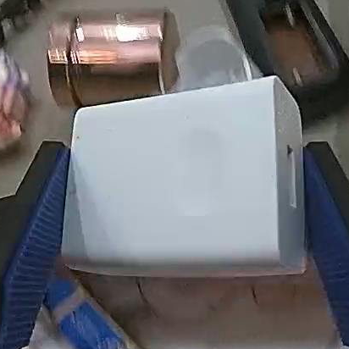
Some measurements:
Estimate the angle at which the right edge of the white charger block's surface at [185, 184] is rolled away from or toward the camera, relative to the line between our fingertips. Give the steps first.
Normal (right, down, forward): (-0.28, -0.22, -0.94)
Line between the fingertips: (1.00, 0.00, -0.01)
Result: 16° toward the camera
